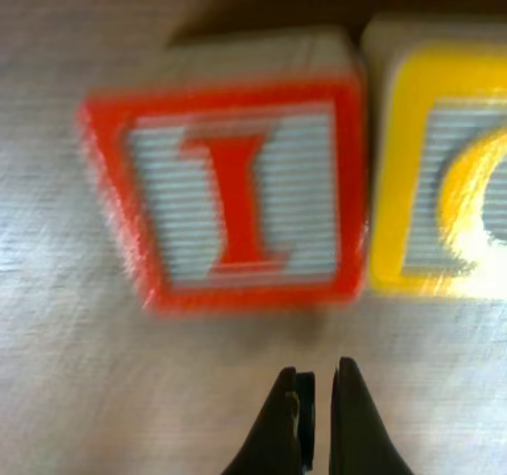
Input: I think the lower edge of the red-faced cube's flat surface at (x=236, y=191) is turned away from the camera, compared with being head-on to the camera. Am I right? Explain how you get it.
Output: Normal (right, down, forward): (-0.12, 0.54, -0.83)
Result: yep
